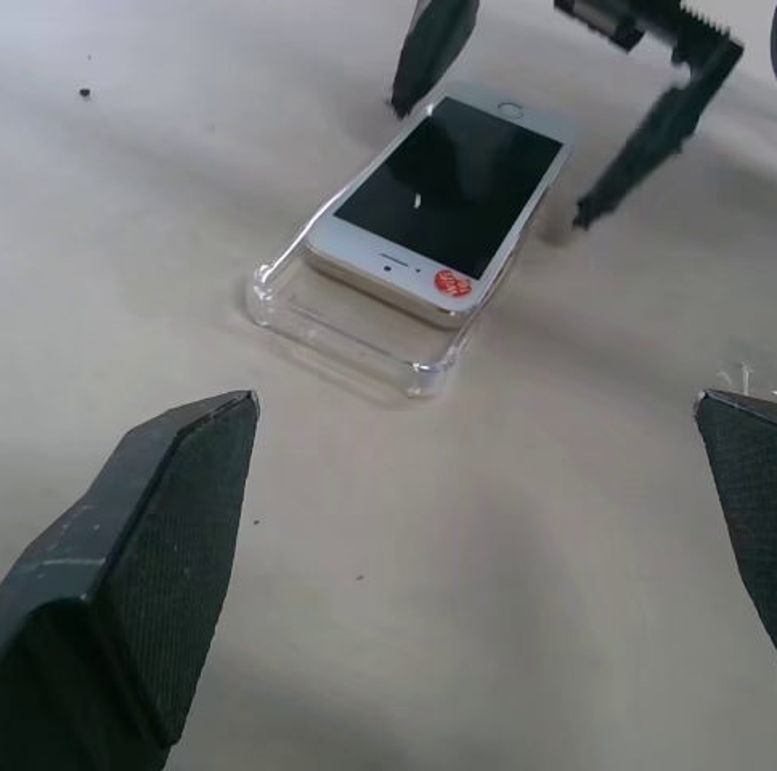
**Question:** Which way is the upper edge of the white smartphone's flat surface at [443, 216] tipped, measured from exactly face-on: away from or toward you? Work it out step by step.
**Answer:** Normal (right, down, forward): (0.15, -0.59, -0.79)
Result: Away from me

